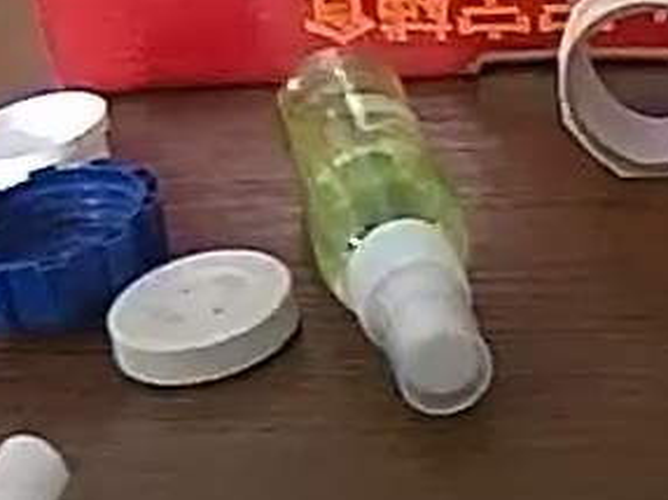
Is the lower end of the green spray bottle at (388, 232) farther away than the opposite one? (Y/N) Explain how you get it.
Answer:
Ends: lower (455, 417); upper (326, 47)
Axis, upper to lower (right, down, forward): x=0.18, y=0.56, z=-0.81
Result: N
